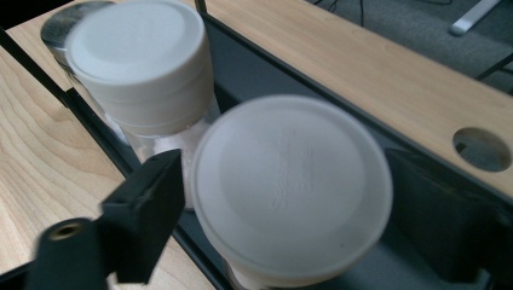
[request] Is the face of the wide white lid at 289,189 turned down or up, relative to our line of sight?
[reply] up
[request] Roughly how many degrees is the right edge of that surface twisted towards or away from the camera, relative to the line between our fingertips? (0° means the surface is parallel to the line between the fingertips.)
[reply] 2° towards the camera
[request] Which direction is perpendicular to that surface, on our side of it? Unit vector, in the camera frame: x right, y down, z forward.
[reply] [-0.02, -0.50, -0.87]
